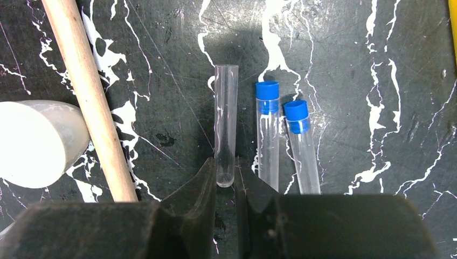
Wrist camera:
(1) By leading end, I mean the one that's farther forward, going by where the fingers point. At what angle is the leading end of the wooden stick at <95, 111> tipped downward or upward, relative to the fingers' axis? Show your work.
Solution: Ends: upper <57, 0>; lower <127, 205>
Axis, lower to upper (right, down, forward): (-0.14, -0.93, -0.33)
Fingers: (-0.01, -0.76, 0.65)
Result: 60 degrees up
